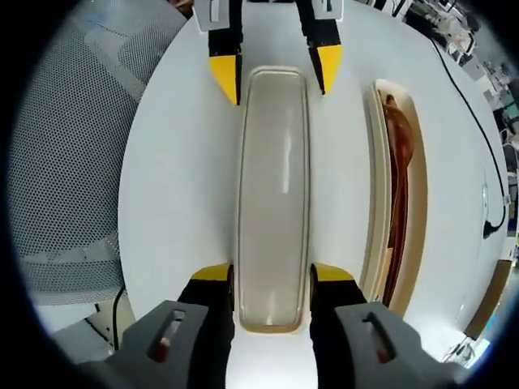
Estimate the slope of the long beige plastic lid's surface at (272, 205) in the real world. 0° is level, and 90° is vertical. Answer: 1 degree
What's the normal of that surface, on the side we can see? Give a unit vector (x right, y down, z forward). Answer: (-0.07, -0.09, -0.99)
